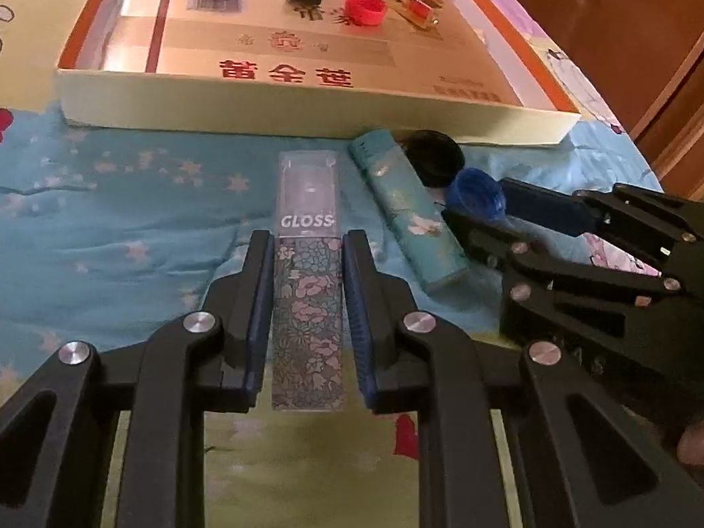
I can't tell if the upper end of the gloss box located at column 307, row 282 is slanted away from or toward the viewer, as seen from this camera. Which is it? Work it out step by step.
Ends: upper column 305, row 150; lower column 310, row 412
Axis, lower to upper (right, down, forward): [-0.06, -0.95, 0.30]
Result: Away

